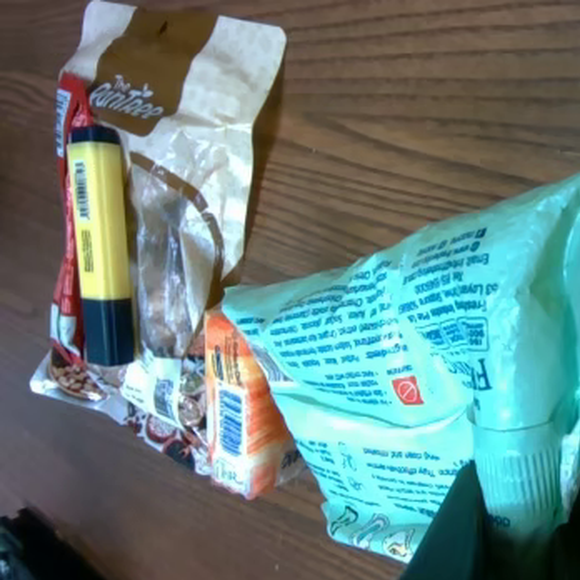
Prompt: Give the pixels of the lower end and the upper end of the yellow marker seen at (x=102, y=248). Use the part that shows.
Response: (x=113, y=365) and (x=90, y=124)

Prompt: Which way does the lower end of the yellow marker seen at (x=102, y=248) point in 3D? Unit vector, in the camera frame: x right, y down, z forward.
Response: [0.04, 0.99, 0.11]

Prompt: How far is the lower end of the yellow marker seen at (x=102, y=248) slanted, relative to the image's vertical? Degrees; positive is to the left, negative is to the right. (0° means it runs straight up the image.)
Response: -5

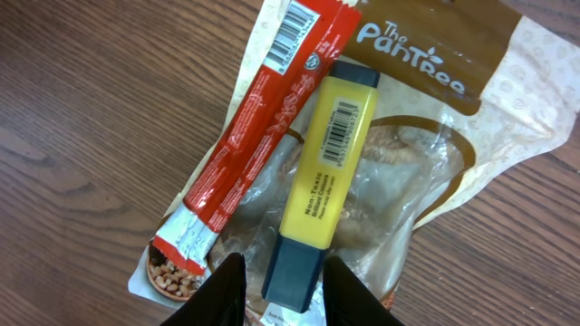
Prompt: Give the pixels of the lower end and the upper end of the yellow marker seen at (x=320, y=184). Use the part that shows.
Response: (x=282, y=306) and (x=357, y=65)

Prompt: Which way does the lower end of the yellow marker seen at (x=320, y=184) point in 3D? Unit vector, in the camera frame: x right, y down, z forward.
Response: [-0.28, 0.95, 0.09]

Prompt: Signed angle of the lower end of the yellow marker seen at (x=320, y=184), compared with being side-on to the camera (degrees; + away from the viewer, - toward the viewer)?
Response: 9

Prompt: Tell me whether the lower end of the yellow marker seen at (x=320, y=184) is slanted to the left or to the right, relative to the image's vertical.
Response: left

